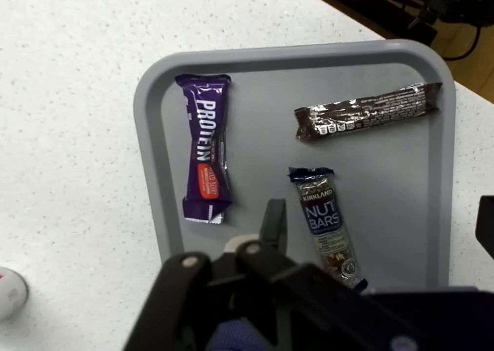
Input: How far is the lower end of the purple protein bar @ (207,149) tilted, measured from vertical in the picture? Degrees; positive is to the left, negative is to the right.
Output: -1
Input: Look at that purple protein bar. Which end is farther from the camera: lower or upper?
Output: Lower
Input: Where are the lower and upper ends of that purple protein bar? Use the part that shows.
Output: (207,224) and (206,73)
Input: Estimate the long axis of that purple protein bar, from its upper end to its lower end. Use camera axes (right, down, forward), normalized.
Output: [-0.01, 0.98, 0.21]
